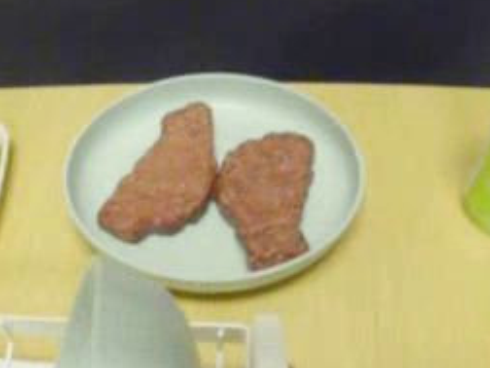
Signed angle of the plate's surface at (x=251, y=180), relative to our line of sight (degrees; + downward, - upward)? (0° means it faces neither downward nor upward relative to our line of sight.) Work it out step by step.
Normal (right, down, forward): (-0.03, -0.69, -0.73)
Result: -44
